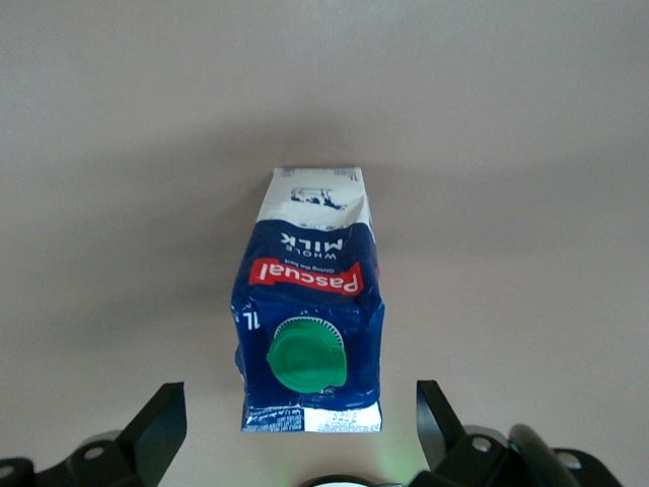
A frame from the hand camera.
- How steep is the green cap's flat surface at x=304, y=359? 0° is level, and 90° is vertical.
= 13°
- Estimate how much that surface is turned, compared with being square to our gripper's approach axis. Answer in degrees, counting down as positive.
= 6
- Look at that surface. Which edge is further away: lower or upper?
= Lower
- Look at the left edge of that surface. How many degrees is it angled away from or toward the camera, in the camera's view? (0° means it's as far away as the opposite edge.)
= 6° away
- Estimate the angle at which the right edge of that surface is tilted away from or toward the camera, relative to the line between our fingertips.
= 3° toward
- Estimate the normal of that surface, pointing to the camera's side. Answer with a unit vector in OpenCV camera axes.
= (-0.04, 0.21, -0.98)
